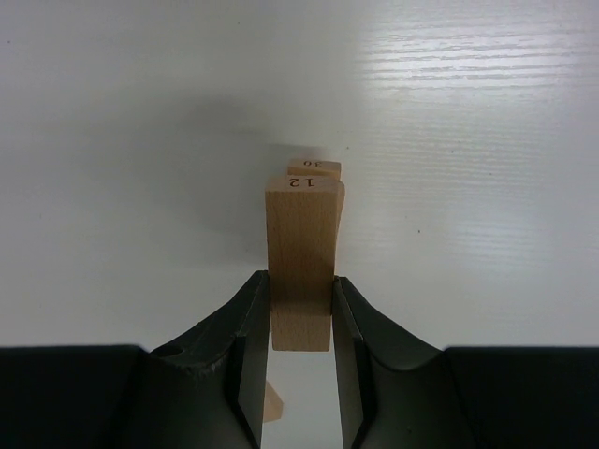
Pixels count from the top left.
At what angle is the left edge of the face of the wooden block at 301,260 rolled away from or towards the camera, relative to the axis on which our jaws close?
0 deg
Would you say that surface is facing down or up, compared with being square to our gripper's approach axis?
up
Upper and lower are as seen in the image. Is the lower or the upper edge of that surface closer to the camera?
upper
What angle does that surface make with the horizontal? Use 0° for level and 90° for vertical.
5 deg
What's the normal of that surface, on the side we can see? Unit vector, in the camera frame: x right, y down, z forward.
(-0.01, 0.45, -0.89)
